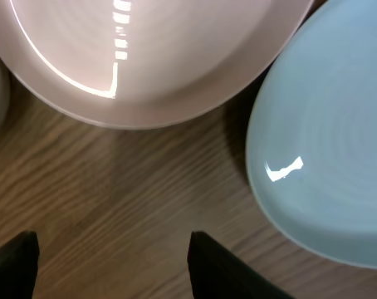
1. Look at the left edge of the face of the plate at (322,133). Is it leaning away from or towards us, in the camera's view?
towards
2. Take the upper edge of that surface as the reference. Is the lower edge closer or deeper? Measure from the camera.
deeper
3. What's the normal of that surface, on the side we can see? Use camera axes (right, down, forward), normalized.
(0.14, 0.36, -0.92)
